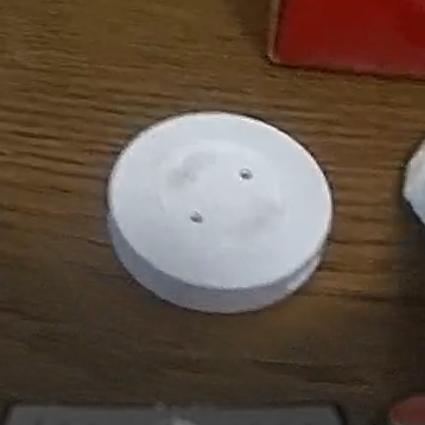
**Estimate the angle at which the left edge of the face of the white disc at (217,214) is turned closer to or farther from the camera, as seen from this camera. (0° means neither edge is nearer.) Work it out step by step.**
Normal (right, down, forward): x=0.10, y=-0.57, z=-0.82
Result: 7° closer

